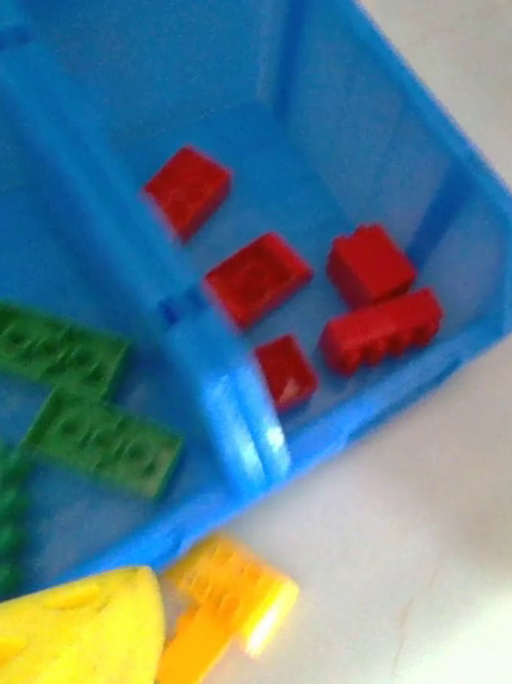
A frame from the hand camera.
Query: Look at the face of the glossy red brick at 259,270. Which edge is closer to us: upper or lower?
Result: Lower.
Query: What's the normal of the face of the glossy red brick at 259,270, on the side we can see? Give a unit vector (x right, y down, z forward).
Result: [0.10, -0.30, -0.95]
